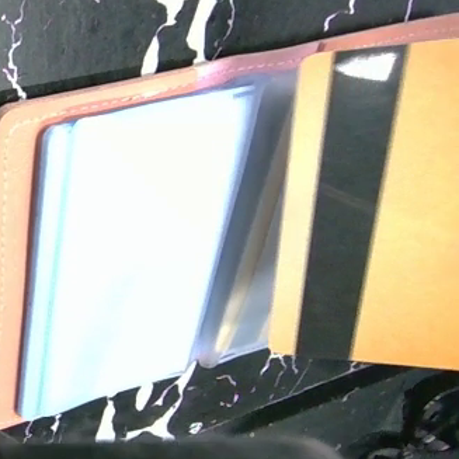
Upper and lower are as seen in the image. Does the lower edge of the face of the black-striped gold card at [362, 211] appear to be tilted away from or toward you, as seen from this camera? Away from me
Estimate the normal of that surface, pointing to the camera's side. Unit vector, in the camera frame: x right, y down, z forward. x=0.01, y=0.40, z=-0.92
